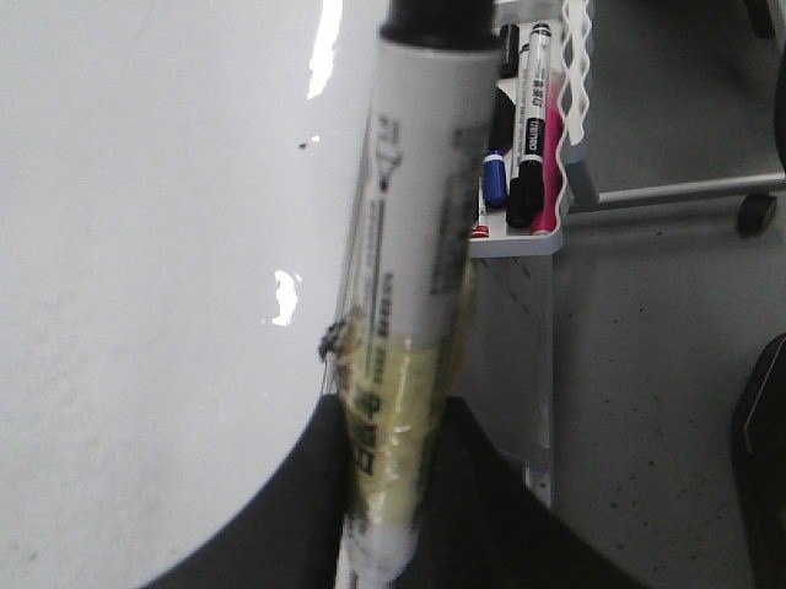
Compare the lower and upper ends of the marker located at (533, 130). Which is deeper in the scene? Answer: Upper.
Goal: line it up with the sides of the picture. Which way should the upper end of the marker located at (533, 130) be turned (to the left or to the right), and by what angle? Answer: Turn it 4° left.
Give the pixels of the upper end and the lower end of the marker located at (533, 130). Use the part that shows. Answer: (541, 23) and (526, 228)
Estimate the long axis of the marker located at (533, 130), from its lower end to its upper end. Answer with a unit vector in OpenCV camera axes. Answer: (0.14, -0.93, 0.33)
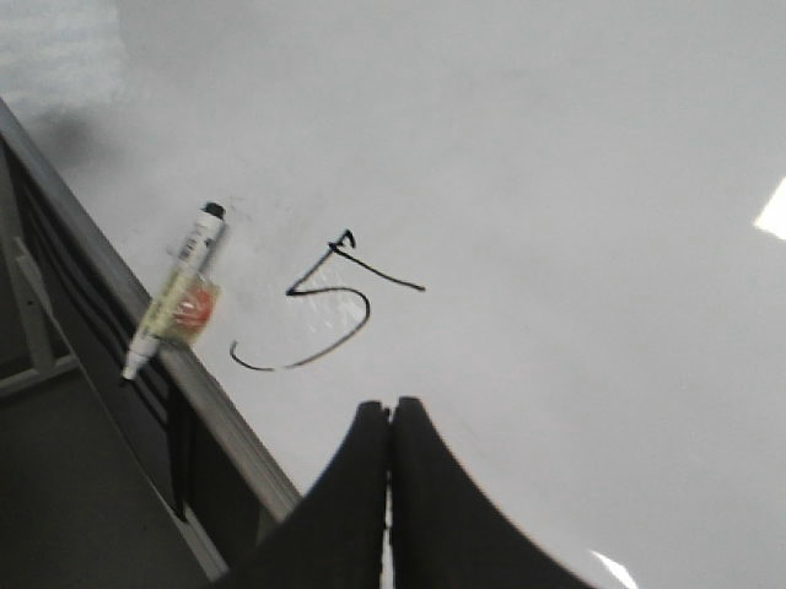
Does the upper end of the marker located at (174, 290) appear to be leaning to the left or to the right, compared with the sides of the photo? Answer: Right.
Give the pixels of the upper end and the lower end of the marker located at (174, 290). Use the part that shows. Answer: (220, 206) and (125, 379)
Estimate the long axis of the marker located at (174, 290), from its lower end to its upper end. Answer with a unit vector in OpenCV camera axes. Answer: (0.42, -0.89, 0.15)
